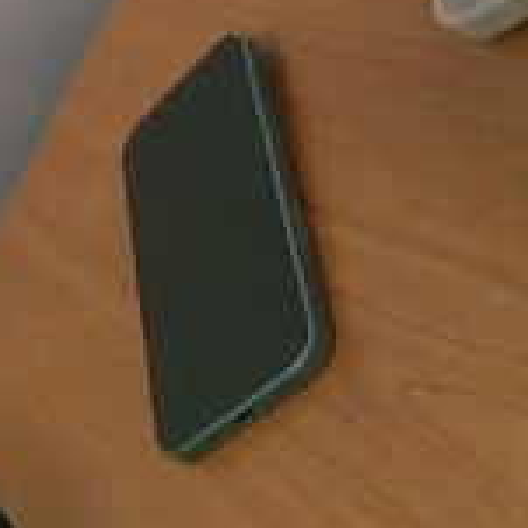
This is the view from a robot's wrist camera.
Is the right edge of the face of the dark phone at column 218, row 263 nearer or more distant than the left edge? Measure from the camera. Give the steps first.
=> Normal (right, down, forward): [-0.76, -0.35, -0.55]
Result: nearer
